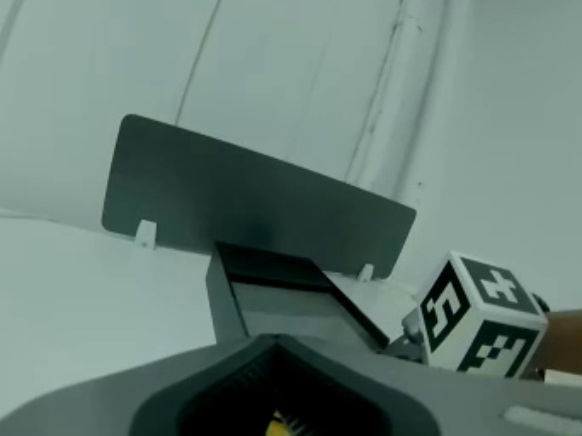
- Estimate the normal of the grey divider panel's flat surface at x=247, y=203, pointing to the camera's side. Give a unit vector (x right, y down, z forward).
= x=0.38, y=0.33, z=-0.86
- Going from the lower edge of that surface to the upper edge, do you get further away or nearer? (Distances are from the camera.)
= nearer
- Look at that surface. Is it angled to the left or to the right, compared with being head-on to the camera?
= to the right
